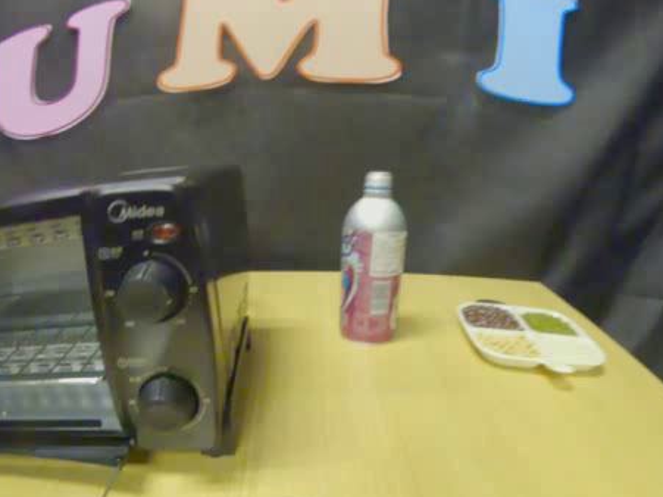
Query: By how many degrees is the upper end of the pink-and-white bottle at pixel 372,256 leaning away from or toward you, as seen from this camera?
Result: toward by 7°
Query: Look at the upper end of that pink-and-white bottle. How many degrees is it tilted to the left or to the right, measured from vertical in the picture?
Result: right by 3°
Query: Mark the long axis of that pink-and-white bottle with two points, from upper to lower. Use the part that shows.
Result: 377,171 and 368,341
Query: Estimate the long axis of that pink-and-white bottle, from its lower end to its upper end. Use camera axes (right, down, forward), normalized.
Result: x=0.02, y=-0.99, z=-0.10
